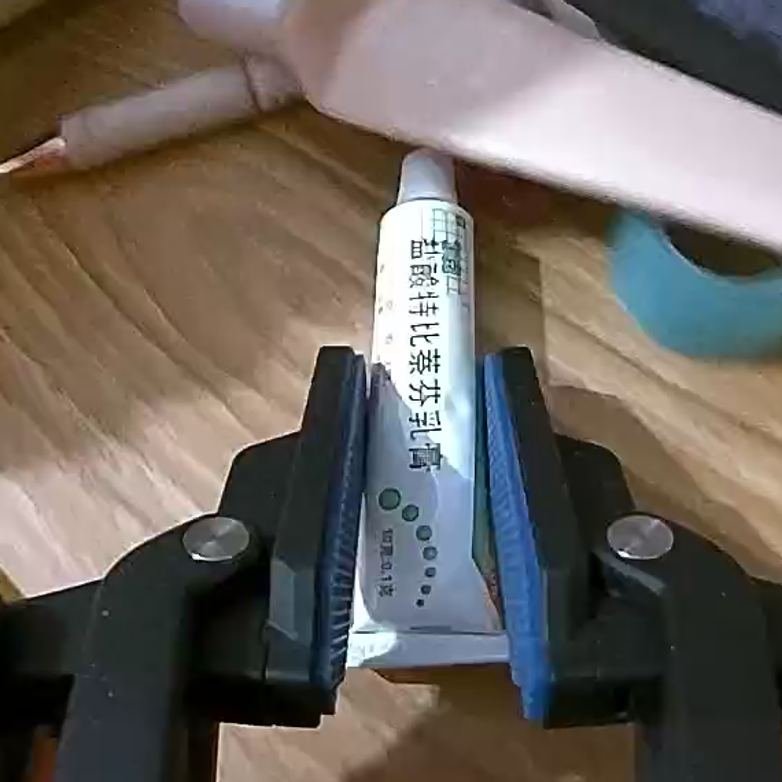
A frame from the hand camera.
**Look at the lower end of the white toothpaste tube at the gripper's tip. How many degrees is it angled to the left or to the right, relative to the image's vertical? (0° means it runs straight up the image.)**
to the right by 1°

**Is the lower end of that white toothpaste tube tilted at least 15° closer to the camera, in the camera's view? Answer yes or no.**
yes

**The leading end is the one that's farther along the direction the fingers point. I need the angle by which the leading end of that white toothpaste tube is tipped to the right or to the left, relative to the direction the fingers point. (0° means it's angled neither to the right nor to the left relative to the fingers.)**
to the left by 1°

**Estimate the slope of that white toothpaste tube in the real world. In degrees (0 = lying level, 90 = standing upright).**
1°

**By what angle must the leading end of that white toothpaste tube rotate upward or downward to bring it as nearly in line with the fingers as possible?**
turn it downward by 36°

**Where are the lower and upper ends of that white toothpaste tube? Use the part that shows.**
column 426, row 667 and column 417, row 151

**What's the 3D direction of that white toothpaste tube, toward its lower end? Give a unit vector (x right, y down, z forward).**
[0.00, 0.91, -0.41]

